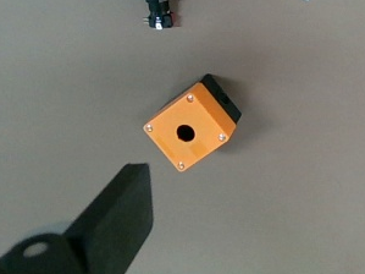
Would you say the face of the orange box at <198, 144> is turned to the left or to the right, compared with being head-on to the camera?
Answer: Left.
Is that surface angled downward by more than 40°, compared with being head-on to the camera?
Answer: No.
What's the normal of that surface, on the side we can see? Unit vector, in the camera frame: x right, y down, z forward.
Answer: (-0.34, 0.42, -0.84)
